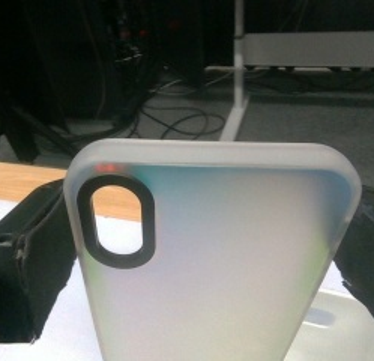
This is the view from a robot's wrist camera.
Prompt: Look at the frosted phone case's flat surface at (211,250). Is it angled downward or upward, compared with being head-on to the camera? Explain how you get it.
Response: Normal (right, down, forward): x=0.04, y=0.52, z=-0.85
Result: Downward.

